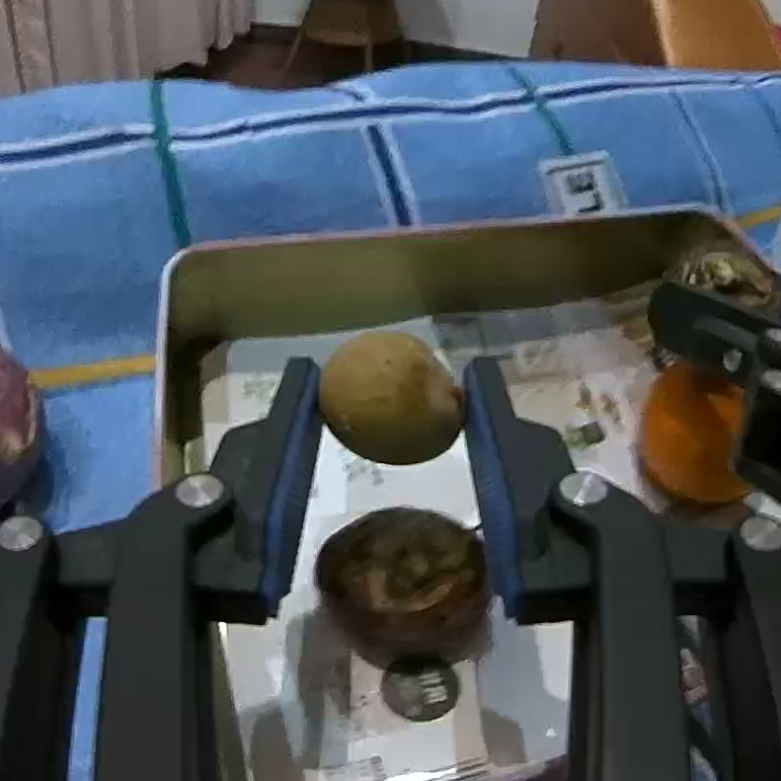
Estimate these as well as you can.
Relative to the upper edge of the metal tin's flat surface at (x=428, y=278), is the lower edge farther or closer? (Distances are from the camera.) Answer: farther
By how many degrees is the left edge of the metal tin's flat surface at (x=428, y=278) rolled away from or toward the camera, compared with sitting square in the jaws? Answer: toward by 14 degrees
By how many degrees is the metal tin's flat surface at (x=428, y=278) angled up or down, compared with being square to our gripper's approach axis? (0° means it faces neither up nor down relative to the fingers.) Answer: down by 26 degrees
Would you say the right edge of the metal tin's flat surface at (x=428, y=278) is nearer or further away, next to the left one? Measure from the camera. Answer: further away
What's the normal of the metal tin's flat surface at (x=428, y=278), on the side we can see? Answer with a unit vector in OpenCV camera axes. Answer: (0.24, 0.82, -0.53)
